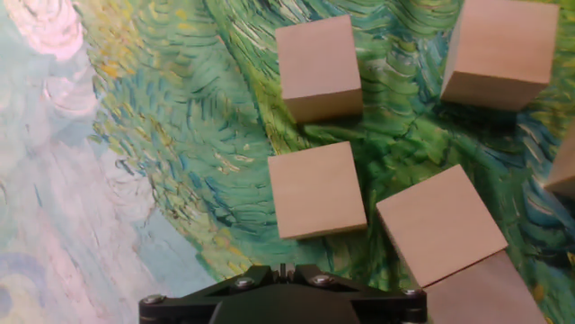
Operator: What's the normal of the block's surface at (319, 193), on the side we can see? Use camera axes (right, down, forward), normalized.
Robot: x=-0.21, y=-0.18, z=-0.96
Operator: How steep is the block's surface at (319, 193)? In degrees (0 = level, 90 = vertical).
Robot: 1 degree
